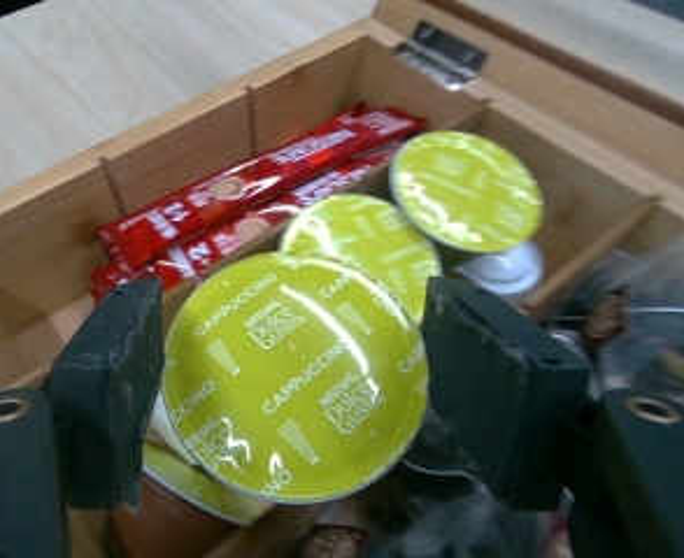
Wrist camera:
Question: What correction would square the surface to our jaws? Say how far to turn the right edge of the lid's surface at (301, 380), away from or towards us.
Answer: Turn it 6° away from us.

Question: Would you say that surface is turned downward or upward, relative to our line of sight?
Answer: Up.

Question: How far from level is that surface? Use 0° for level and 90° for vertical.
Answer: 14°.

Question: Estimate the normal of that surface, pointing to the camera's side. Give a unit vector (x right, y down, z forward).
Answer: [0.07, -0.35, -0.93]

